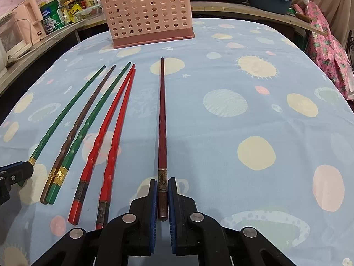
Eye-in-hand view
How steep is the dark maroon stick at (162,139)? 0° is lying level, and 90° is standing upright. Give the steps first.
Ends: lower (162,221); upper (162,57)
Axis, upper to lower (right, down, forward): x=0.06, y=0.76, z=-0.65
Up: x=-0.09, y=-0.64, z=-0.76
Result: 0°.
